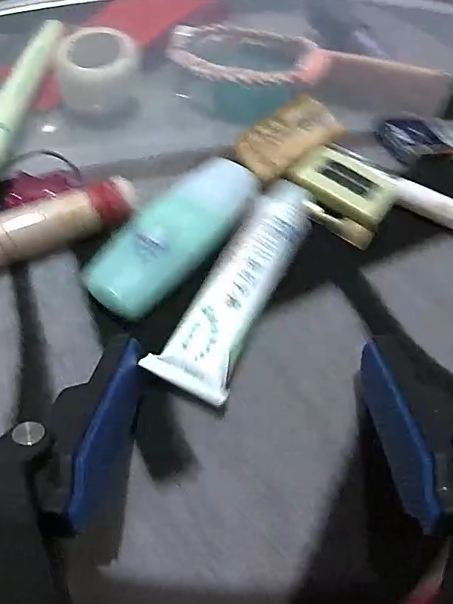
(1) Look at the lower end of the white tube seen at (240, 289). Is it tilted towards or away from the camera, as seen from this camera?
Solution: Towards.
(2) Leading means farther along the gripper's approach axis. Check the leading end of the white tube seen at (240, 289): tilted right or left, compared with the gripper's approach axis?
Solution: Right.
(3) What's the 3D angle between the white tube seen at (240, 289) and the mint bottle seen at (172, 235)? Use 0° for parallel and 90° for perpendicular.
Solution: 9°.
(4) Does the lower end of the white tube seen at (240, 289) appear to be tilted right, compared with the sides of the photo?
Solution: No.
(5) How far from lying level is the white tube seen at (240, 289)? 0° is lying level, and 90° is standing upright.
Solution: 4°.
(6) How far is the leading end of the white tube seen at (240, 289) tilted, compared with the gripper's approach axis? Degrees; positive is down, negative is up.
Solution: -33
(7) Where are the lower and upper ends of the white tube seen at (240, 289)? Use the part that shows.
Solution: (180, 389) and (299, 187)
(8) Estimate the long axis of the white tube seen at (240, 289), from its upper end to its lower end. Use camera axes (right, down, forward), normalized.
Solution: (-0.45, 0.76, -0.46)
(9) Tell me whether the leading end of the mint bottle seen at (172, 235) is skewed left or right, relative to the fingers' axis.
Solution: Right.
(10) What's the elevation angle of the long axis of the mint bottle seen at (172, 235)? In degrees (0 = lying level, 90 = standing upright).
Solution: 3°.
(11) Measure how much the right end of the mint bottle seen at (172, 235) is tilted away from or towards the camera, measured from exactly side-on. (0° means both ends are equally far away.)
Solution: 29° away.
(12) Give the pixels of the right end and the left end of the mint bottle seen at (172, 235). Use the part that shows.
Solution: (247, 166) and (99, 305)
